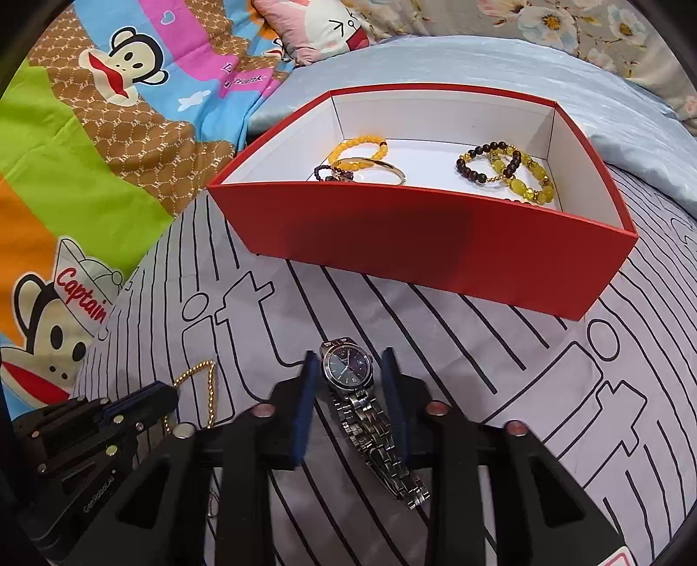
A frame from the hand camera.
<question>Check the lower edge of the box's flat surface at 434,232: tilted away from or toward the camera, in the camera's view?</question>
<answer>away from the camera</answer>
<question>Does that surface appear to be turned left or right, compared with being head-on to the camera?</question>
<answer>left</answer>
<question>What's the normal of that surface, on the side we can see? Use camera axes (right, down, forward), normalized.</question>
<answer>[-0.38, 0.81, -0.45]</answer>
